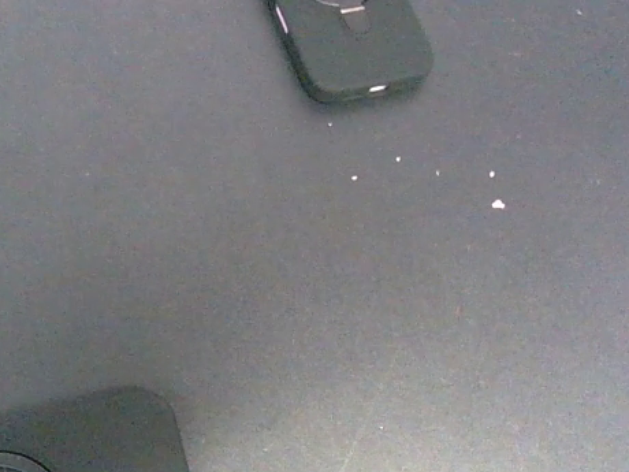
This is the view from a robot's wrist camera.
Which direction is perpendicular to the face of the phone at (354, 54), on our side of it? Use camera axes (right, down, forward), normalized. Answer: x=0.24, y=-0.38, z=-0.89
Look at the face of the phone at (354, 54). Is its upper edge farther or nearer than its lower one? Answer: farther
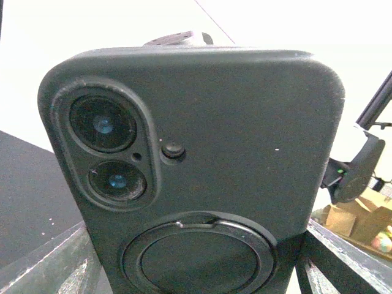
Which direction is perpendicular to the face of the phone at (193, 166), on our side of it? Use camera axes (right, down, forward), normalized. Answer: x=0.04, y=0.46, z=-0.89
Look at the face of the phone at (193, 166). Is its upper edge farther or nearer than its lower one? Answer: nearer
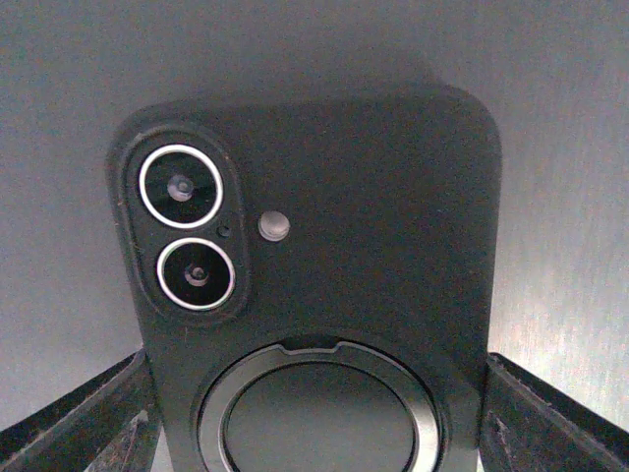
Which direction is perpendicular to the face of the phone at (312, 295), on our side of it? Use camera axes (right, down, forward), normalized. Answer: x=-0.01, y=0.24, z=-0.97
